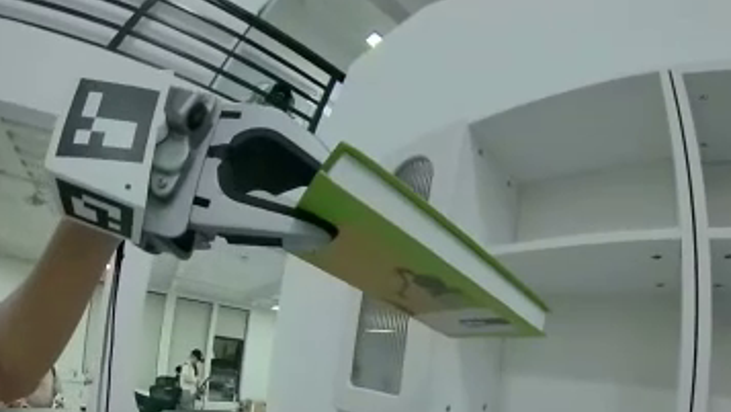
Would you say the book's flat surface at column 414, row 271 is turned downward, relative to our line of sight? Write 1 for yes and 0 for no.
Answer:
1
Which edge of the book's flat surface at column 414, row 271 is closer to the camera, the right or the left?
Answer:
right
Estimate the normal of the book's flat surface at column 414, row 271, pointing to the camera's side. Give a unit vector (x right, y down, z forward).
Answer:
x=-0.37, y=0.74, z=-0.56
